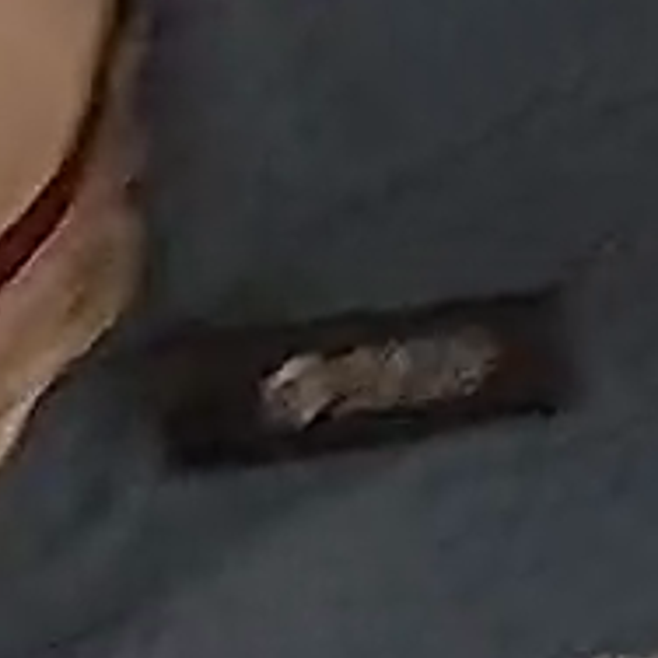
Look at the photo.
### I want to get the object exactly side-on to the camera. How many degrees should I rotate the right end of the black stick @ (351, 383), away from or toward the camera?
turn it 7 degrees toward the camera

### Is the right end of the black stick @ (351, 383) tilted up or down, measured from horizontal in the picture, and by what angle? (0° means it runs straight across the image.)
9 degrees up

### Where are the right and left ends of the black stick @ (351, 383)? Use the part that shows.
(571, 349) and (133, 418)

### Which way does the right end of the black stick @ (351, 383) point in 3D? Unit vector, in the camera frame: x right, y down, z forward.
x=0.98, y=-0.14, z=0.12

